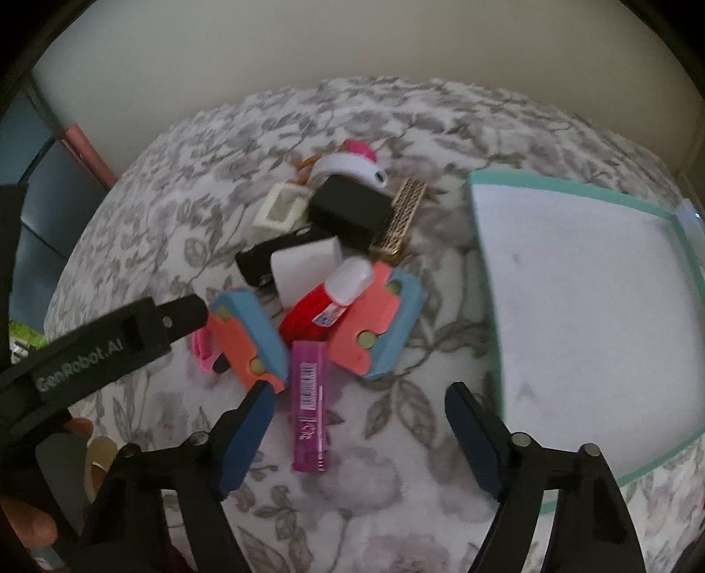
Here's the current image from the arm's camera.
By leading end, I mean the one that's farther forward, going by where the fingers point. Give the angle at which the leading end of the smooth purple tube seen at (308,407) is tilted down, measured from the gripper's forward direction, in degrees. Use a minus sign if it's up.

-70

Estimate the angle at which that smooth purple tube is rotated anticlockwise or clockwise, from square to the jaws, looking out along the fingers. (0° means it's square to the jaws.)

anticlockwise by 1 degree

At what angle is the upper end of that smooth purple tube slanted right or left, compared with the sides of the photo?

left by 2 degrees

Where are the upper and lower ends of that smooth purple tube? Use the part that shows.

(307,340) and (312,472)

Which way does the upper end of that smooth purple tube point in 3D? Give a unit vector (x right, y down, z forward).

(-0.01, -0.98, 0.18)

